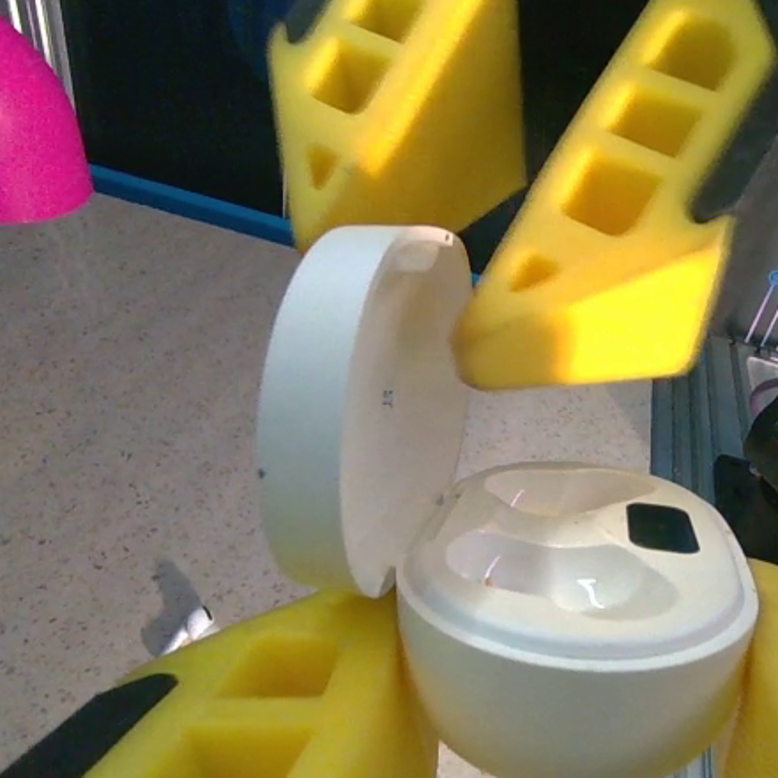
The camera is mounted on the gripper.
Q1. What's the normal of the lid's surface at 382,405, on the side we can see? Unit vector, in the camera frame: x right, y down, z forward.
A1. x=0.95, y=0.07, z=-0.31

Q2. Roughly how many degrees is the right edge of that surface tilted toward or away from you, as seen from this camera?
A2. Away from me by 72 degrees

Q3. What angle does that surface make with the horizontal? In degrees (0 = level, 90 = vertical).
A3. 77 degrees

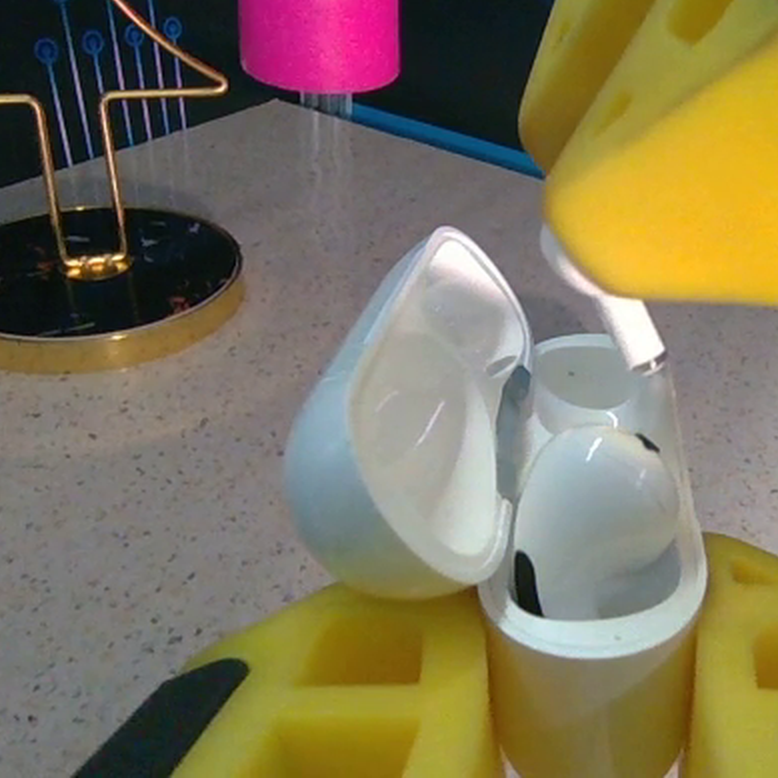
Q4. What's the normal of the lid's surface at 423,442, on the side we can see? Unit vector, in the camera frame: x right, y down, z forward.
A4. x=0.74, y=-0.48, z=-0.47

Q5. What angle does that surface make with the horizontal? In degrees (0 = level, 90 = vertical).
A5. 47 degrees

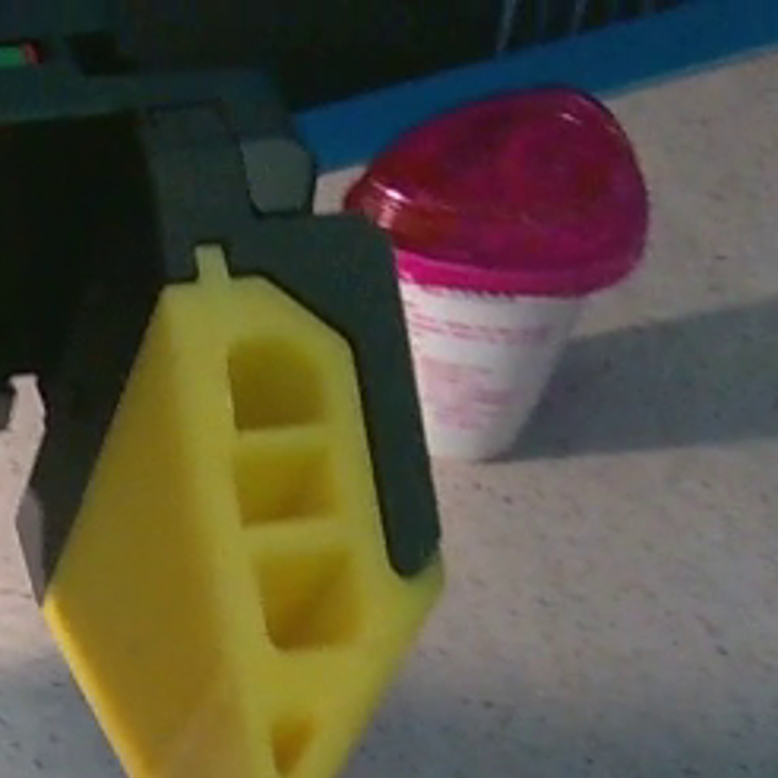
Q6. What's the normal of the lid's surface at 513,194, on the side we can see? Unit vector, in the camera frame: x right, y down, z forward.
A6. x=0.04, y=-0.60, z=-0.80

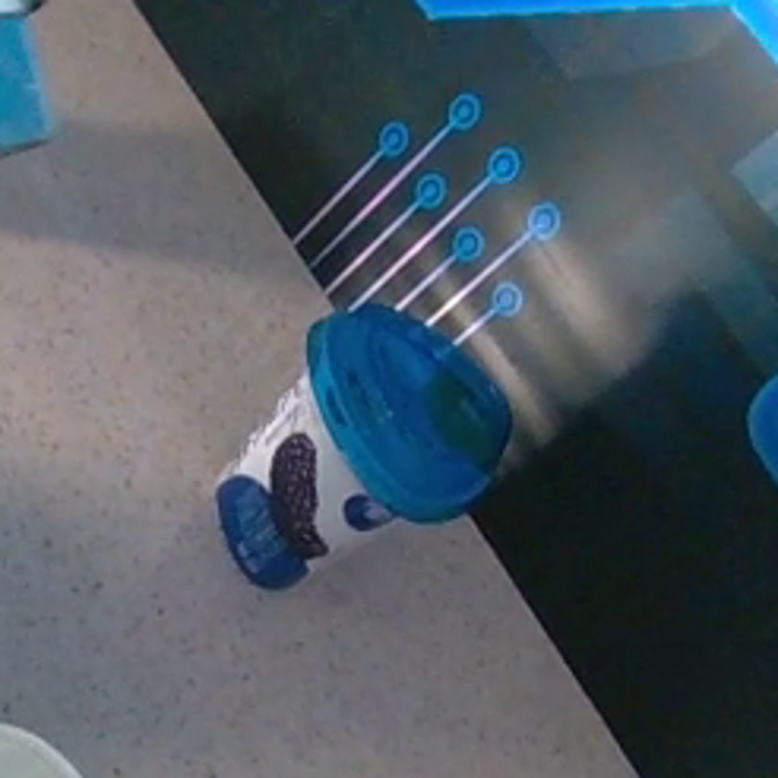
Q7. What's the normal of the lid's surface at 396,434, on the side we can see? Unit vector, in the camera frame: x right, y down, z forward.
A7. x=0.58, y=-0.50, z=-0.65

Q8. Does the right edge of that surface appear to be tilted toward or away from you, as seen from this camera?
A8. Away from me

